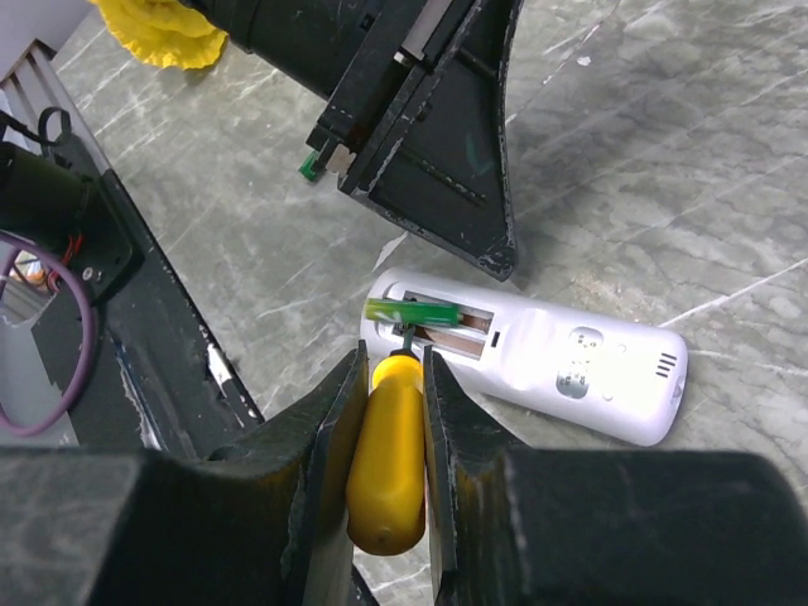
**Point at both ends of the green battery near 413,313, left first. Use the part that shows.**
365,309 and 461,317

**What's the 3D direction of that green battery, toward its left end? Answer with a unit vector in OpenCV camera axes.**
x=-0.96, y=-0.07, z=0.28

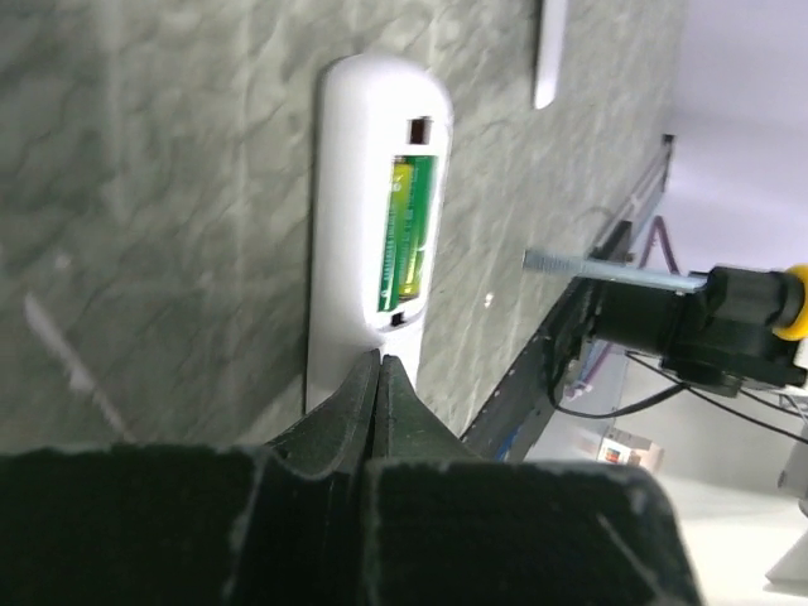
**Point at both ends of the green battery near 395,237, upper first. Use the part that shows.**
404,160 and 386,311

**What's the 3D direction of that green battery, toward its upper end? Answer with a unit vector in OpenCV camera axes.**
x=0.12, y=-0.94, z=-0.31

